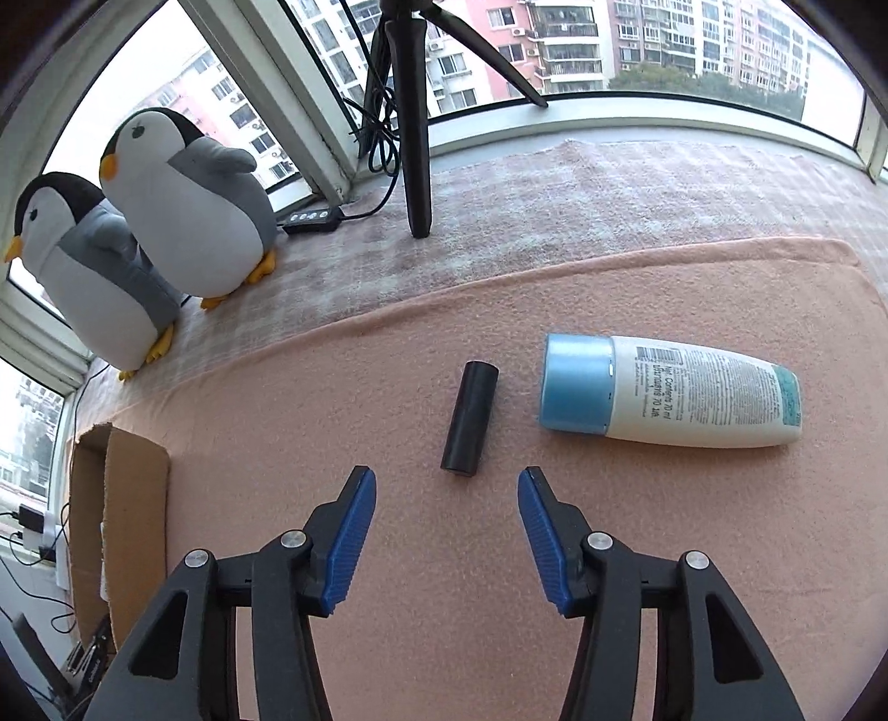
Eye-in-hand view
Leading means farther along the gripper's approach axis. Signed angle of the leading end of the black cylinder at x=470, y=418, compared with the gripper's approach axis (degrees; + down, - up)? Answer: -57
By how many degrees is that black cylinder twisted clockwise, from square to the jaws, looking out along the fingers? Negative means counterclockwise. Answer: 16
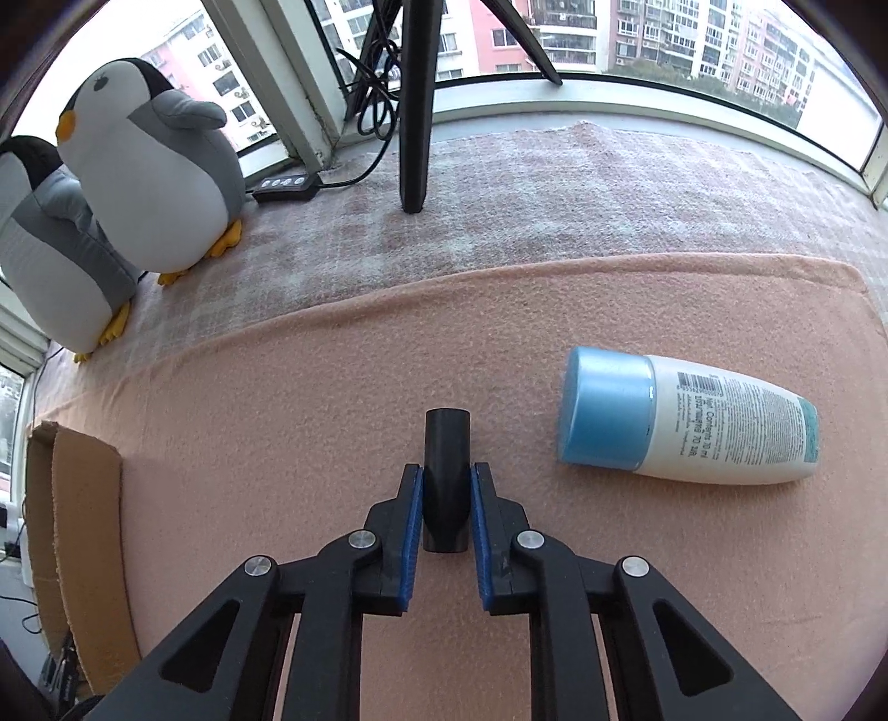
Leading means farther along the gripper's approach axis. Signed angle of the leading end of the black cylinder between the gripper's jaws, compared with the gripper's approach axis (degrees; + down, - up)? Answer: -56
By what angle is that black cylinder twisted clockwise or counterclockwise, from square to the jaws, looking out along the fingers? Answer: clockwise by 1°
